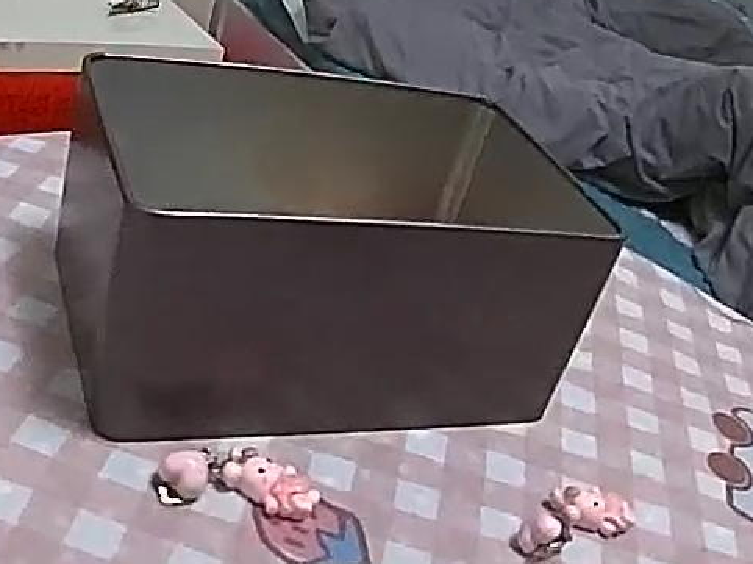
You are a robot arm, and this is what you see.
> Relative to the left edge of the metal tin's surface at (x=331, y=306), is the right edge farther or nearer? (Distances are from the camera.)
farther
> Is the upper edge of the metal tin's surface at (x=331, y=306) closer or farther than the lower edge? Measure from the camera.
closer
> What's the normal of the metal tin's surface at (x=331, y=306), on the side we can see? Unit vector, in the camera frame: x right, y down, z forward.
x=0.37, y=0.57, z=-0.73
